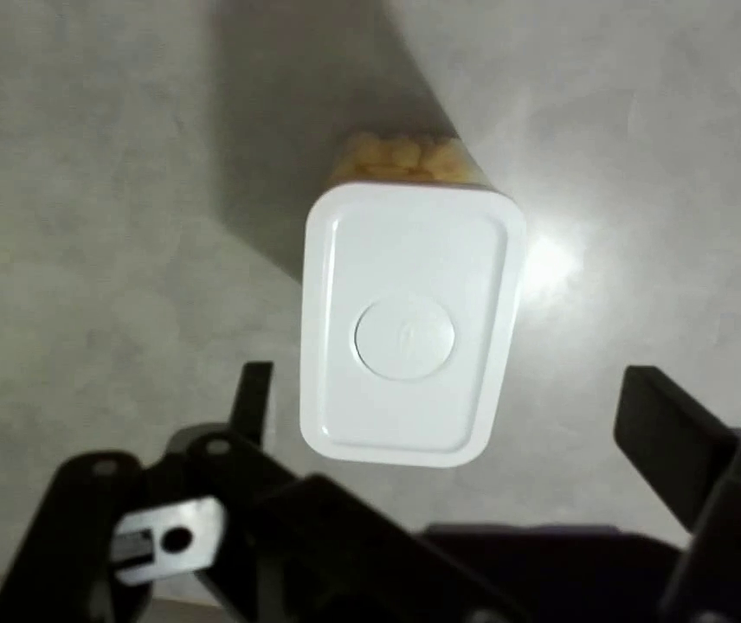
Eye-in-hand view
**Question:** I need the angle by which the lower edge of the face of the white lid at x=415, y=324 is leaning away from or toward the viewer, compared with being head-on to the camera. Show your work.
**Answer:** Normal (right, down, forward): [0.00, 0.45, -0.89]
Result: 28° away

